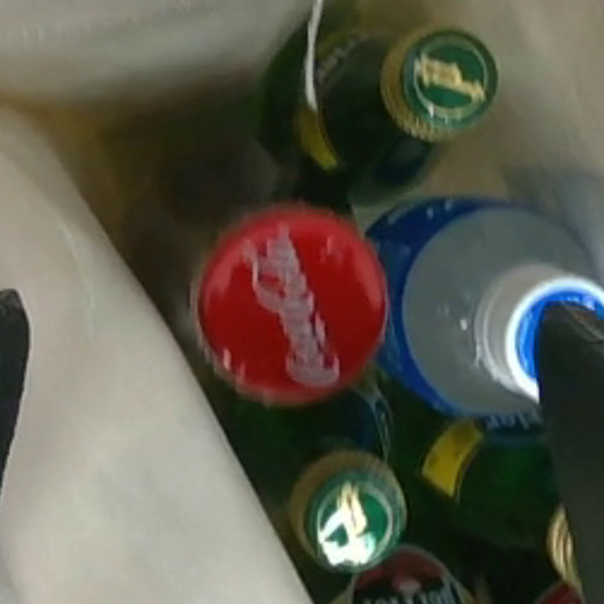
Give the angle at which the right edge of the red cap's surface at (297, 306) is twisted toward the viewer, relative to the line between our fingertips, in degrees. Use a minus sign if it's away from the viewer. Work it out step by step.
Normal (right, down, forward): x=0.10, y=0.08, z=-0.99
Line between the fingertips: x=1.00, y=0.00, z=0.00
Result: -6
